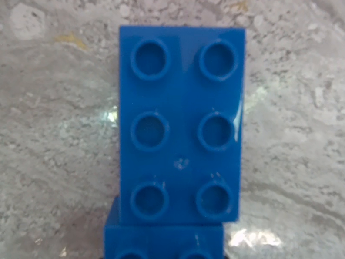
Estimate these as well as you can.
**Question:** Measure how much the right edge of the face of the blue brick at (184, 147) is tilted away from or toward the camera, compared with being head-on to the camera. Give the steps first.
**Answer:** Normal (right, down, forward): (0.06, 0.16, -0.99)
Result: away by 6°

